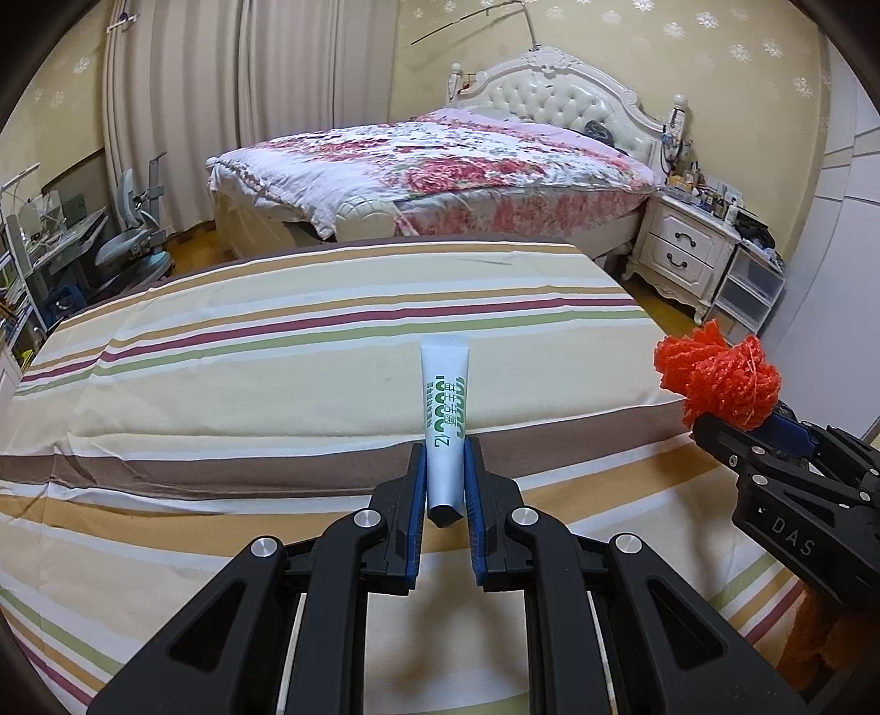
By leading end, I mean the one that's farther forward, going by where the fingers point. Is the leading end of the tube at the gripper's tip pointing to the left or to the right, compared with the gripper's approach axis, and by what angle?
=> 0°.
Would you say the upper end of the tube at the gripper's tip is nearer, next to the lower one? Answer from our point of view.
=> No.
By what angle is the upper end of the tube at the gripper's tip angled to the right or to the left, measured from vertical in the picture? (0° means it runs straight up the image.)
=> 0°.
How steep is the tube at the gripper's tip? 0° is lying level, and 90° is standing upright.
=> 1°.
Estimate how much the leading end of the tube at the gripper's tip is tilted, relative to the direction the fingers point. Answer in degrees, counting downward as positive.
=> -32
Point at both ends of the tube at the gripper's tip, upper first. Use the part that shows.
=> (444, 335) and (444, 527)
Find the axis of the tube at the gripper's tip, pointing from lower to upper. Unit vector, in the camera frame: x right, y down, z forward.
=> x=0.01, y=-0.71, z=0.71
